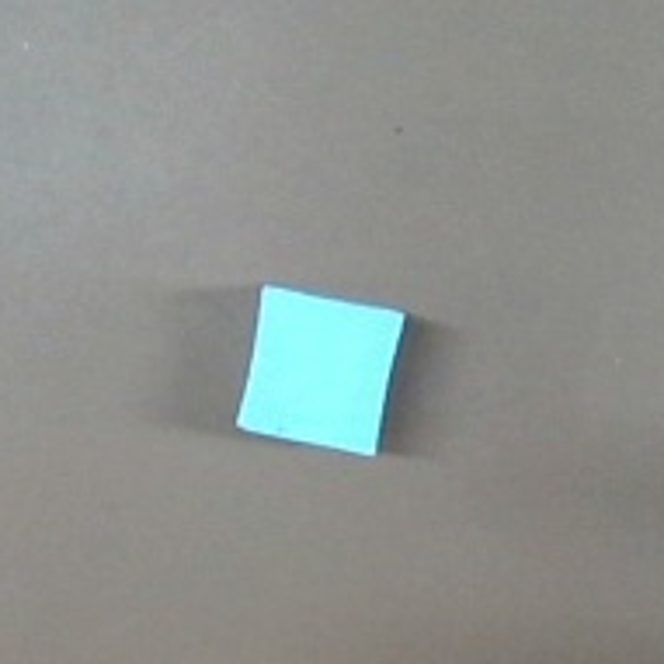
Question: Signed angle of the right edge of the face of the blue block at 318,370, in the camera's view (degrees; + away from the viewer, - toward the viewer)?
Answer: 0

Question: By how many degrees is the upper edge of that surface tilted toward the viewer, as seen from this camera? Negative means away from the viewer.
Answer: 4

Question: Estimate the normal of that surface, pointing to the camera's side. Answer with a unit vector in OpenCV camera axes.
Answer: (0.00, 0.04, -1.00)

